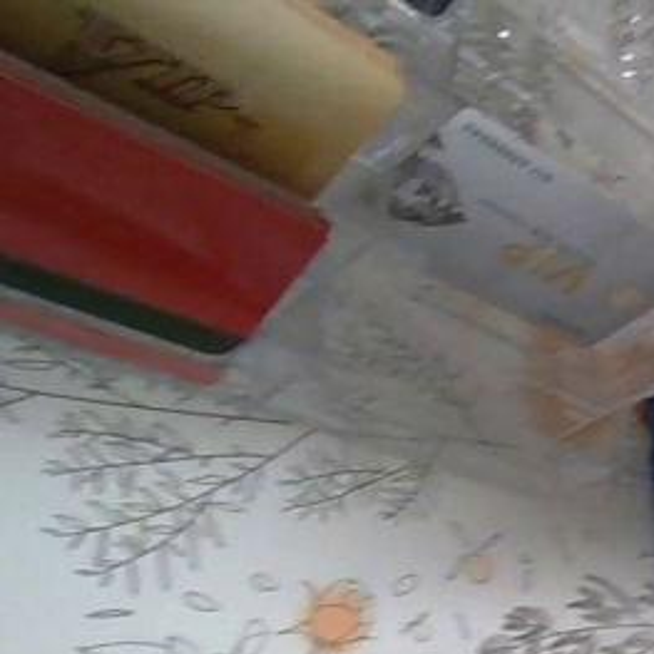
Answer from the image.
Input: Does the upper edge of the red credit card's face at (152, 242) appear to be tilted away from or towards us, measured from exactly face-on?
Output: towards
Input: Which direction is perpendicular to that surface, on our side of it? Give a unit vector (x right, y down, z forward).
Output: [0.10, 0.68, -0.72]
